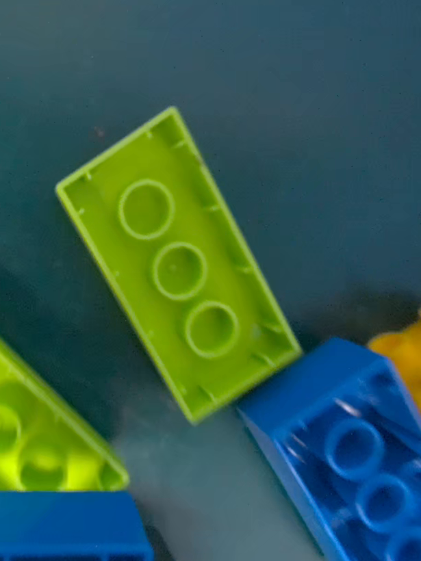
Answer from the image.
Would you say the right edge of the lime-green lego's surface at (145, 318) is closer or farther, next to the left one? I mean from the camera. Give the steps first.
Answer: Normal (right, down, forward): x=0.38, y=0.11, z=-0.92
Result: farther
